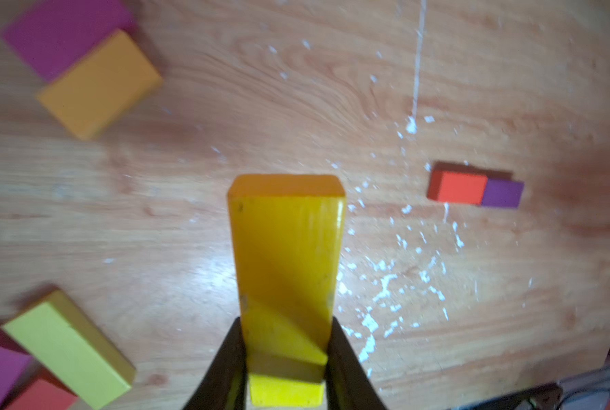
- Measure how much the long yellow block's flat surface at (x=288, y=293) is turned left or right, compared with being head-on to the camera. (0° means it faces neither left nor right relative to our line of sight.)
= Right by 2°
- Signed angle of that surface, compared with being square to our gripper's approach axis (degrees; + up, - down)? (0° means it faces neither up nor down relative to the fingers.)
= 3
